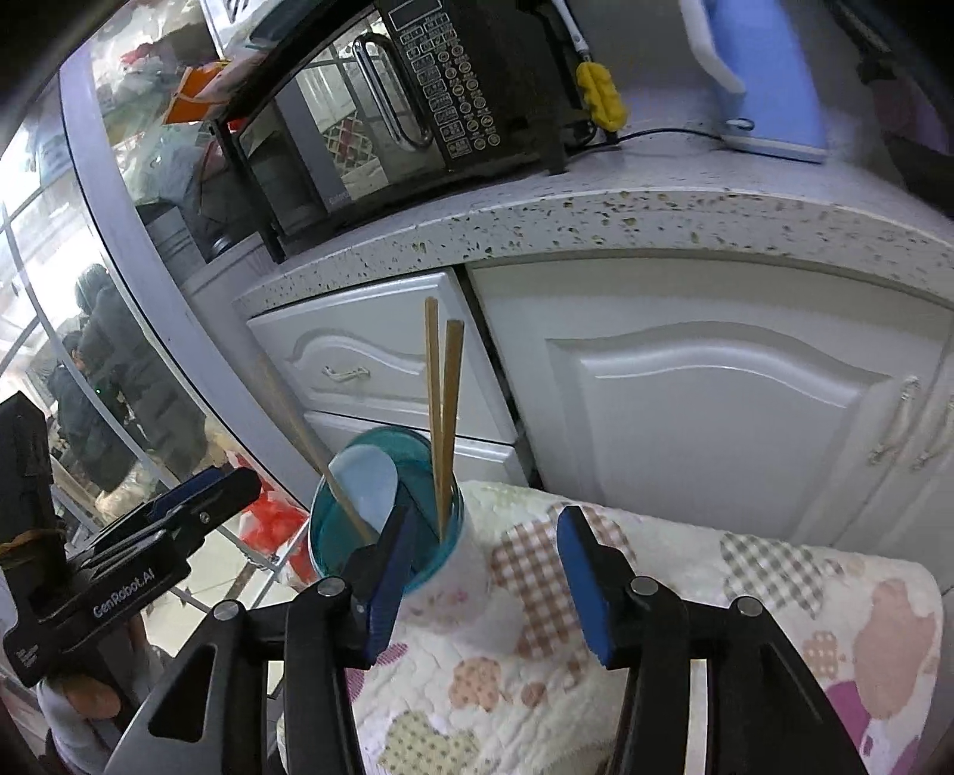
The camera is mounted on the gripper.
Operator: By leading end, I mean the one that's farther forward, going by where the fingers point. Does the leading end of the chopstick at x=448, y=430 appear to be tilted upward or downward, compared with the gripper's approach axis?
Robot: down
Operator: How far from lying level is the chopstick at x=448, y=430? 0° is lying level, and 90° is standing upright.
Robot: 65°
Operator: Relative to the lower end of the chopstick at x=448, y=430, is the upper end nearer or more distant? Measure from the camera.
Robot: nearer
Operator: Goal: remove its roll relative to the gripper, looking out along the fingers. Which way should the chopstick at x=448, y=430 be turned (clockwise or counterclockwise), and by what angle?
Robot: turn it 6° CCW
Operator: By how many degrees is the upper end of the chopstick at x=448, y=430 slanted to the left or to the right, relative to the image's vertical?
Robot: 3° right
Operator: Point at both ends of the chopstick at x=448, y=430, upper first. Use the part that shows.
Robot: x=456, y=319 and x=443, y=540
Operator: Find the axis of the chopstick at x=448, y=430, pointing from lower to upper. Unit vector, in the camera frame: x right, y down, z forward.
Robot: x=0.09, y=-0.87, z=-0.48
